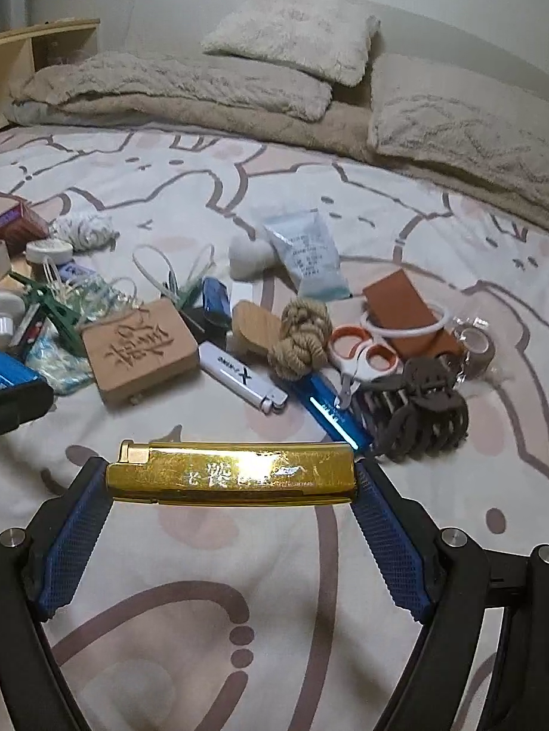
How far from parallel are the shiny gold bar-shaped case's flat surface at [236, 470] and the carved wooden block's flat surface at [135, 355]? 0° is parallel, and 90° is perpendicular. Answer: 3 degrees
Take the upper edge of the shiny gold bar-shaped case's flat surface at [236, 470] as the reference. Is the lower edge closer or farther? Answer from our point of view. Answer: closer
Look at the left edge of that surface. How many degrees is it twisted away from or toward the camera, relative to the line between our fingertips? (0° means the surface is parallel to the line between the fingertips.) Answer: toward by 1 degree
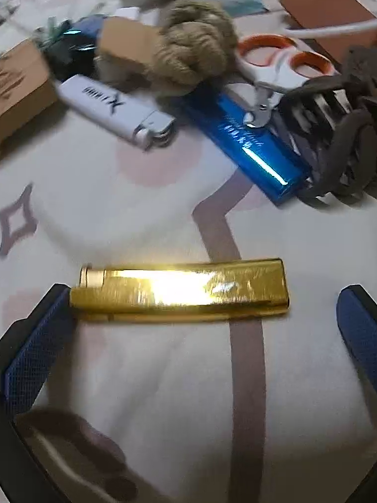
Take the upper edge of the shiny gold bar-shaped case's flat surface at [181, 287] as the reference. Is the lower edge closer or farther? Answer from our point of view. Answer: closer
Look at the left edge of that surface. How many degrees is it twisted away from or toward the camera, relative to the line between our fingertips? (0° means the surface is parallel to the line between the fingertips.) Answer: away by 2 degrees
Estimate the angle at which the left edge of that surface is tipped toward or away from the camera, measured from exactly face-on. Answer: away by 7 degrees
